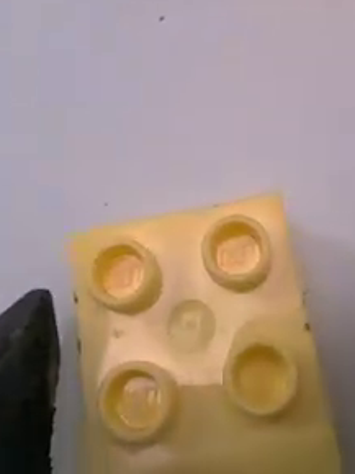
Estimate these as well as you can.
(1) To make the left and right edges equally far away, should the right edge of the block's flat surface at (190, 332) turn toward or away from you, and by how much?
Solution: Turn it away from me by 5°.
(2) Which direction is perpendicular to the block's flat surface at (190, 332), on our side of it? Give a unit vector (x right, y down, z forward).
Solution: x=-0.11, y=-0.18, z=-0.98
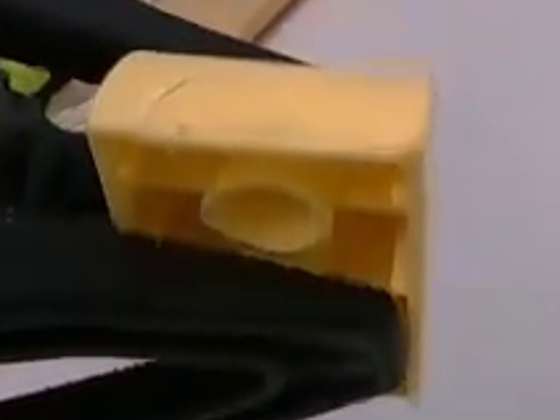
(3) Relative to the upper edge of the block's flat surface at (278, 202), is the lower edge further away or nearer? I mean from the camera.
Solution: Further away.
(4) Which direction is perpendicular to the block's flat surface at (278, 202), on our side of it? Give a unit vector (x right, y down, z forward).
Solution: x=-0.19, y=0.82, z=-0.53
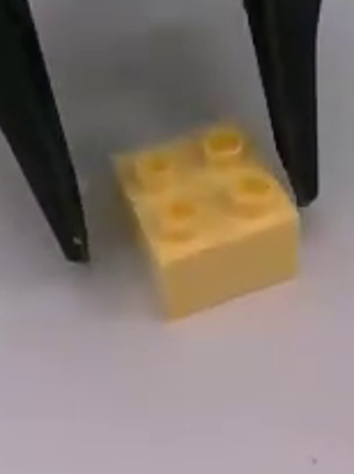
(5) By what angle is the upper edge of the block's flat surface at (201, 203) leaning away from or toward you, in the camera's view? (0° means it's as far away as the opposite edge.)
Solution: Away by 48°.
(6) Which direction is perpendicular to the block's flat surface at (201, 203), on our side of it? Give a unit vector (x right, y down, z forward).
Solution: x=-0.15, y=-0.72, z=-0.68
